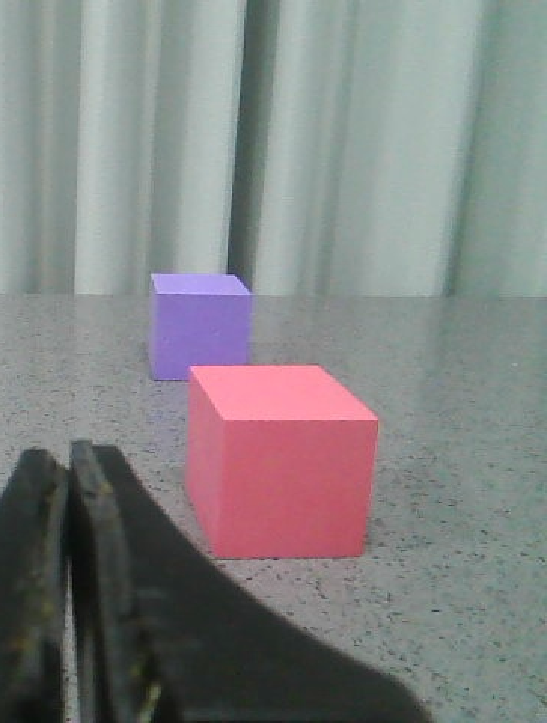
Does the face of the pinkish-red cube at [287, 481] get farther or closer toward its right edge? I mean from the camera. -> farther
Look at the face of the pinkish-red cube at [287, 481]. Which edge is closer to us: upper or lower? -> upper
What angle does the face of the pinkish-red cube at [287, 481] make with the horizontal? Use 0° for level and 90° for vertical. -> 89°
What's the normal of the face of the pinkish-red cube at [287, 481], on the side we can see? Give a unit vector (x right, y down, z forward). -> (0.27, 0.35, -0.90)
